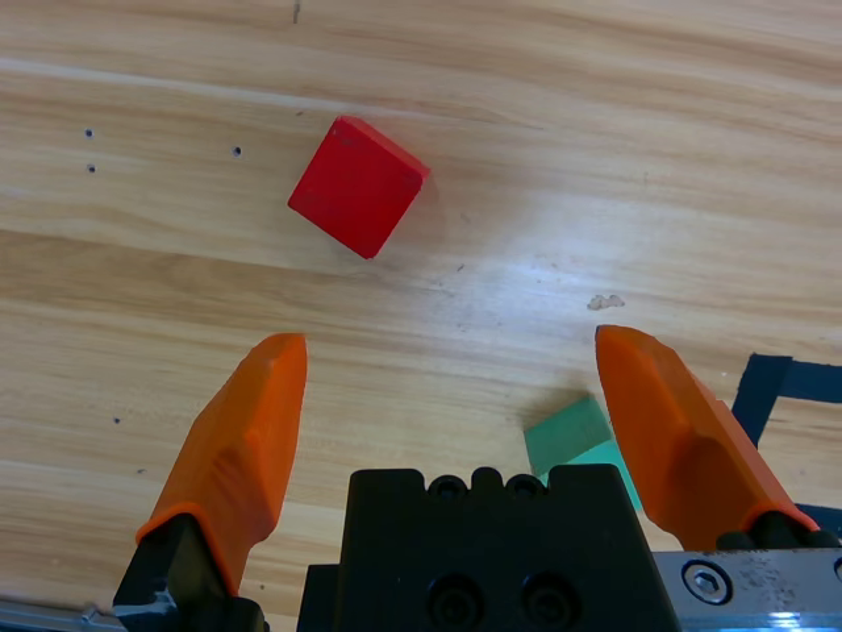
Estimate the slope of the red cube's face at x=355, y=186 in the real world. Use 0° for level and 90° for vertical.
1°
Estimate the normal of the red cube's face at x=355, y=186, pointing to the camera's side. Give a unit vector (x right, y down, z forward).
(-0.06, 0.32, -0.94)
